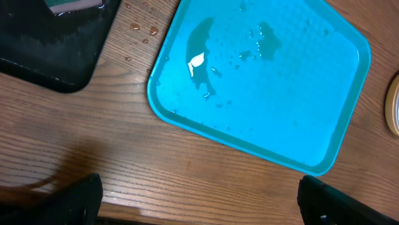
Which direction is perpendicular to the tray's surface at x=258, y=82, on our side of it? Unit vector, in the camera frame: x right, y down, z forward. (0.36, 0.13, -0.92)
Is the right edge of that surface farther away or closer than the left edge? Farther away
